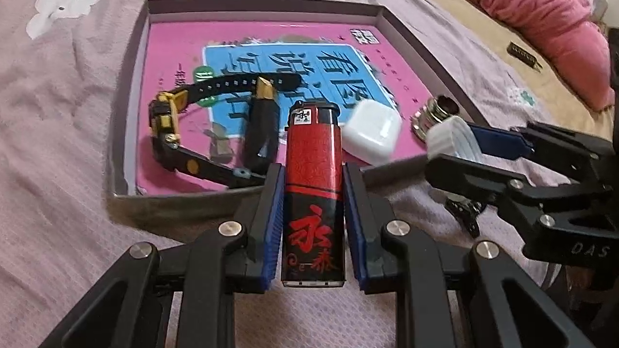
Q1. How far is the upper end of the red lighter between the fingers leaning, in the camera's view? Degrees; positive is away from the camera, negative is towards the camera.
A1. 18

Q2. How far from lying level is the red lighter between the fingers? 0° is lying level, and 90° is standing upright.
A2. 10°

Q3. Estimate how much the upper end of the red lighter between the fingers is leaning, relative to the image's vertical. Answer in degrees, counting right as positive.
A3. 0

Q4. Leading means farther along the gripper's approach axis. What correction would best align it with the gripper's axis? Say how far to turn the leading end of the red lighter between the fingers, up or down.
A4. Turn it down by 39°

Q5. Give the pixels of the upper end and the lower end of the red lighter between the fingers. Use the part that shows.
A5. <313, 101> and <313, 287>

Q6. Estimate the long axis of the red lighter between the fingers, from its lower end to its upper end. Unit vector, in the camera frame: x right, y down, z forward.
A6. (0.01, -0.94, 0.34)

